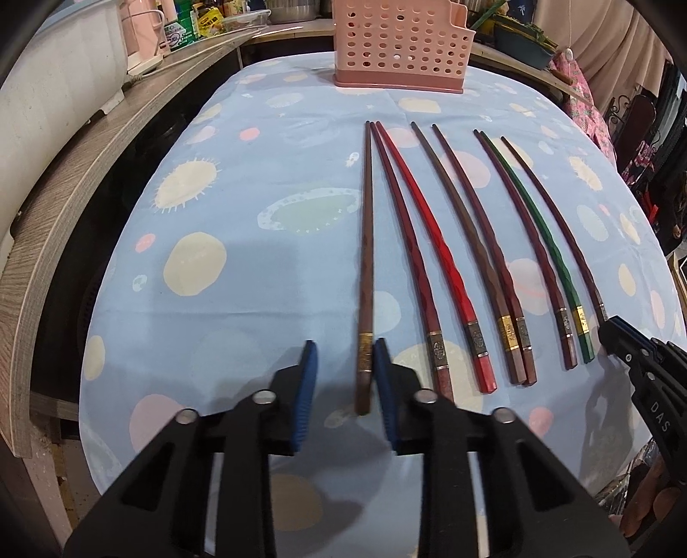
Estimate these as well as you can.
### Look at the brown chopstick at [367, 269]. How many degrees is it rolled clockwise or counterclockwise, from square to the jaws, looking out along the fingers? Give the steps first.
Ends: upper [367, 122]; lower [362, 415]
Axis, lower to upper (right, down, forward): [0.06, -0.88, 0.47]
Fingers: [-0.01, -0.27, 0.96]
Result: 5 deg clockwise

